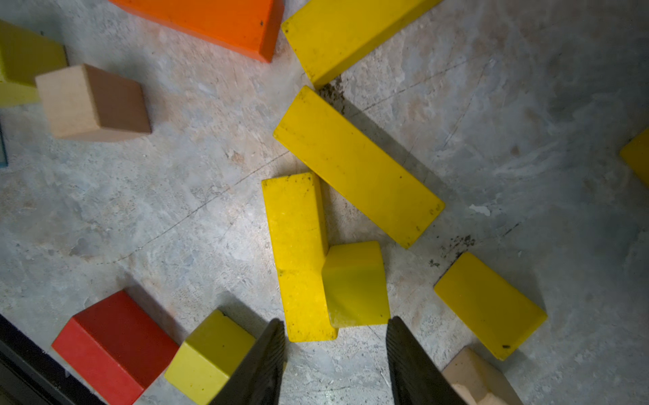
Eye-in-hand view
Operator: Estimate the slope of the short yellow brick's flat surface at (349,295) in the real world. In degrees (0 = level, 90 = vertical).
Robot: 4 degrees
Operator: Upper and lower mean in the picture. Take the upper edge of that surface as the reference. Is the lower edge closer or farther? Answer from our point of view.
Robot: Farther
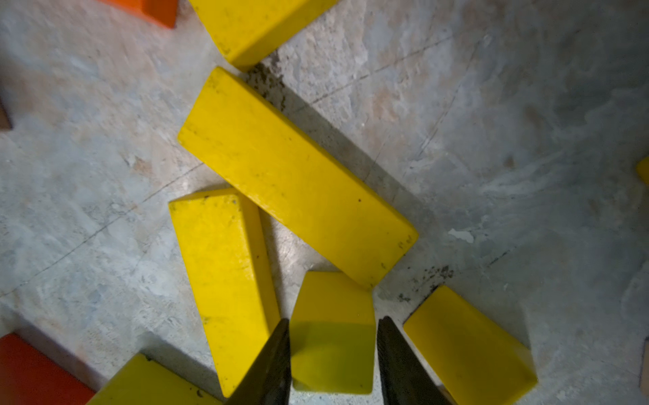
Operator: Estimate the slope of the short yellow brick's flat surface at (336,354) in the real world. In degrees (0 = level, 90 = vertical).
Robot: 4 degrees
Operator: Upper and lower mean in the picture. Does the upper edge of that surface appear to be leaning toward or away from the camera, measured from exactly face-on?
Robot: Toward
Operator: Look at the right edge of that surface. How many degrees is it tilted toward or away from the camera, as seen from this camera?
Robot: Toward by 1 degree
